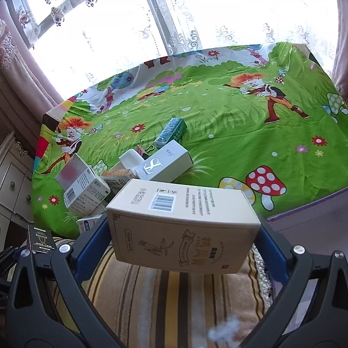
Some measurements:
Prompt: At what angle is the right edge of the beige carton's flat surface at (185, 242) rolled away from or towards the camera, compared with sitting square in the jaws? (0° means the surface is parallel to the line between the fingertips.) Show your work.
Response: Normal (right, down, forward): x=-0.10, y=0.27, z=-0.96
Line between the fingertips: x=1.00, y=0.00, z=-0.05
Result: towards by 3°

